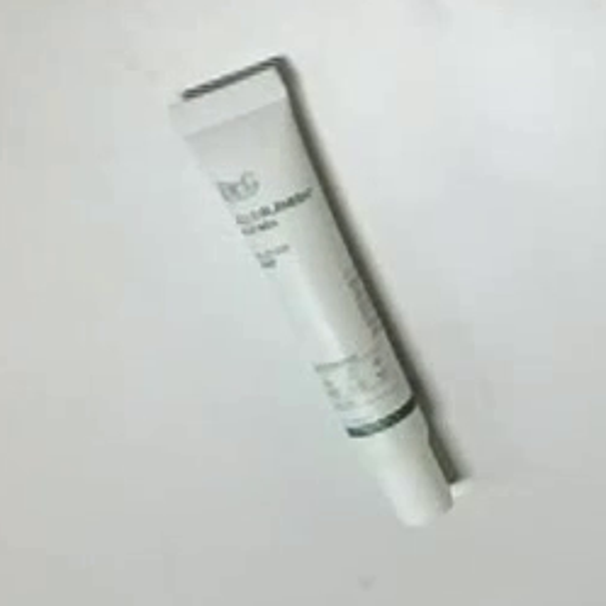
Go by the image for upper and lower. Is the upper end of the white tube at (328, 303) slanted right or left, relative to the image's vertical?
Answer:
Left.
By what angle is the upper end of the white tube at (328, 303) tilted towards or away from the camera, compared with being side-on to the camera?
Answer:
14 degrees towards the camera.
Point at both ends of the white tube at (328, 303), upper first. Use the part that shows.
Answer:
(217, 80) and (434, 518)
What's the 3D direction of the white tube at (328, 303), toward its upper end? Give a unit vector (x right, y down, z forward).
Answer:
x=-0.43, y=-0.87, z=-0.23
